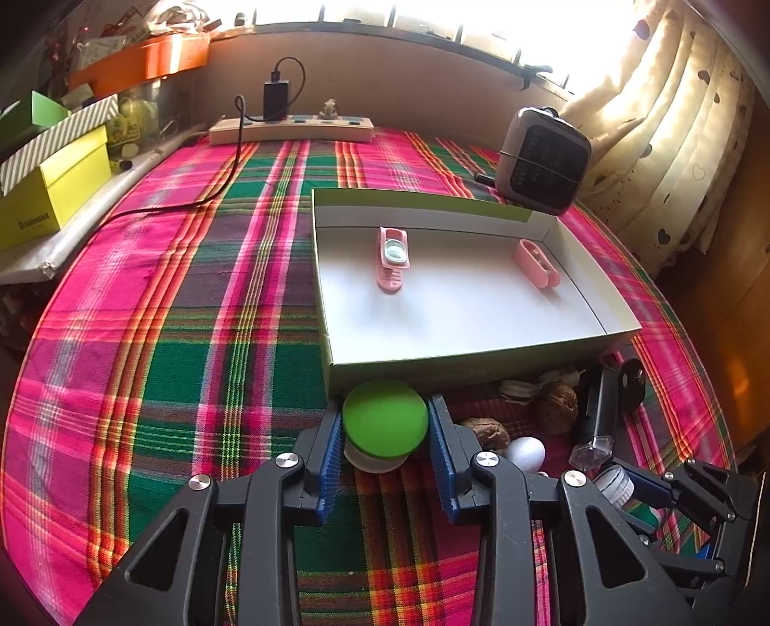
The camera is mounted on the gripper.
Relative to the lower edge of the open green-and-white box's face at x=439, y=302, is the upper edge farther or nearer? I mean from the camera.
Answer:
farther
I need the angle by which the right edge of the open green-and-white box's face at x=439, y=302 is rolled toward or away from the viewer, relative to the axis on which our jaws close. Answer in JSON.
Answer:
{"direction": "away", "degrees": 10}
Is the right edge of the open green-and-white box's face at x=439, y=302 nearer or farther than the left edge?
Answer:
farther
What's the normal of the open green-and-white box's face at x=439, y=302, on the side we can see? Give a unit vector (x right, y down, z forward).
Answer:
[0.19, -0.63, -0.75]
